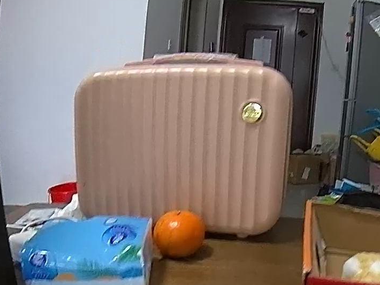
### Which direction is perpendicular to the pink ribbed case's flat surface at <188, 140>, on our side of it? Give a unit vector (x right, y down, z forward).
[-0.22, 0.11, -0.97]

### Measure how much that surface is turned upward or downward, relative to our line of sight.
Downward by 6 degrees

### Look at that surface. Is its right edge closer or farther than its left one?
Closer

